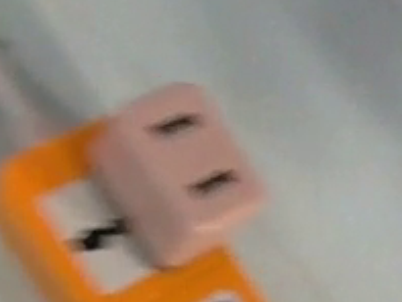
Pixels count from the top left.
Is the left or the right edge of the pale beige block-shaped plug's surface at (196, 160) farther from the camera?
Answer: right
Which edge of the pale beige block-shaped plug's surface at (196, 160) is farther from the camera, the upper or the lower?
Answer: upper
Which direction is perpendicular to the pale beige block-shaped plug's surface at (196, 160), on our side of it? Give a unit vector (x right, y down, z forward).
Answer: x=0.26, y=-0.35, z=-0.90
